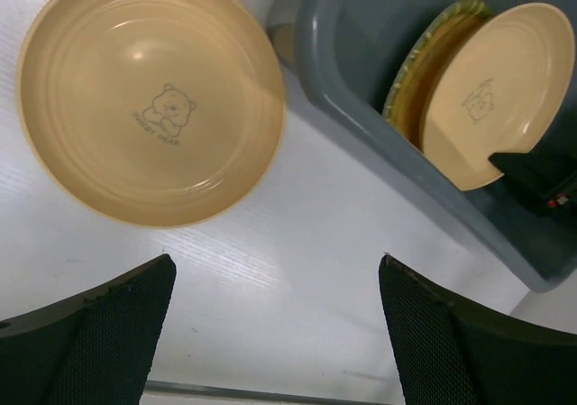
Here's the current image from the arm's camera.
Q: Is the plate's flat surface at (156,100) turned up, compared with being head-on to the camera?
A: Nope.
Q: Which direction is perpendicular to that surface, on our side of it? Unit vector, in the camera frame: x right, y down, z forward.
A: (0.39, 0.41, -0.82)
